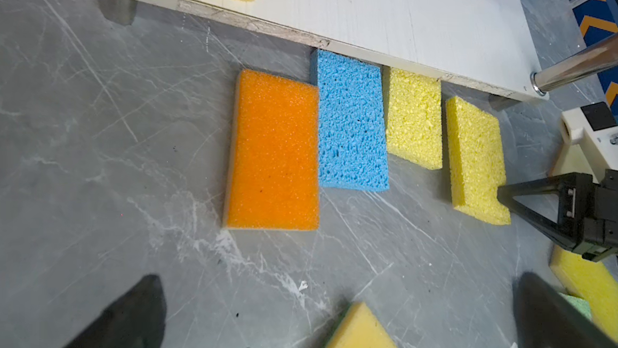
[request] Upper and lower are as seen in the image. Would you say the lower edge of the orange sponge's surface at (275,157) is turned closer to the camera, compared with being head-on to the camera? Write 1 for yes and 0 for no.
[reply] 1
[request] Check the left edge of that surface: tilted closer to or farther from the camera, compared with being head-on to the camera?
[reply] Closer
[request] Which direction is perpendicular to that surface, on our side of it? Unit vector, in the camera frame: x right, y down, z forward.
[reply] (0.46, -0.18, -0.87)
